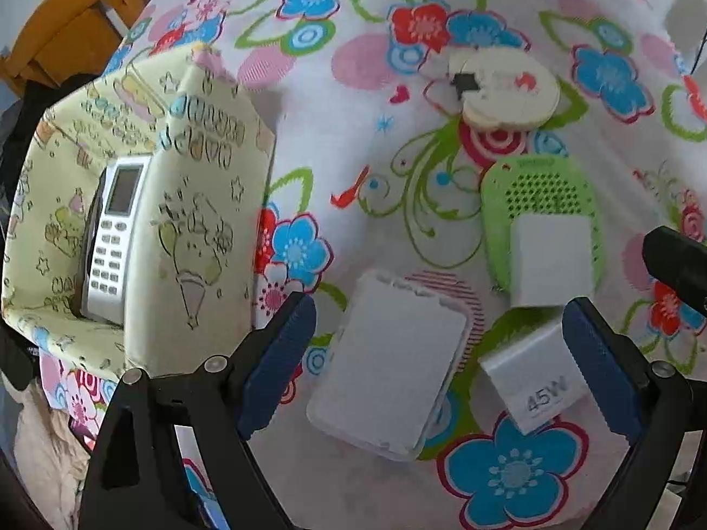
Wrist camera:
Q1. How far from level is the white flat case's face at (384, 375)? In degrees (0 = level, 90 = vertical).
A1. 1 degree

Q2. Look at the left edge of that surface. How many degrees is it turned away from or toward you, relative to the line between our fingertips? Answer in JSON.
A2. {"direction": "toward", "degrees": 2}

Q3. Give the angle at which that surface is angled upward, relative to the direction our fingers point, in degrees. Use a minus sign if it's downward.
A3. 37

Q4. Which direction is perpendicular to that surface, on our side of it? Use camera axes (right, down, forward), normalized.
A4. [-0.19, -0.19, -0.96]

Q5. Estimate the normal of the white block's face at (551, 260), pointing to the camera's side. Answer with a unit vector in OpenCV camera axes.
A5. [-0.24, -0.15, -0.96]

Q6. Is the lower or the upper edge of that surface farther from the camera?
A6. upper

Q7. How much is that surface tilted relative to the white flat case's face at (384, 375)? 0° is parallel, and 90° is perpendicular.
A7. 4 degrees

